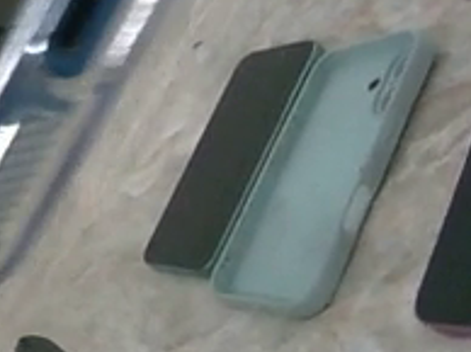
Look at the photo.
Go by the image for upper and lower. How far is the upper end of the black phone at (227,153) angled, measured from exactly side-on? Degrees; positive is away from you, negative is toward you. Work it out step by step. Ends: upper (289,31); lower (167,273)
Axis, lower to upper (right, down, forward): x=0.41, y=-0.86, z=0.30
Result: 19
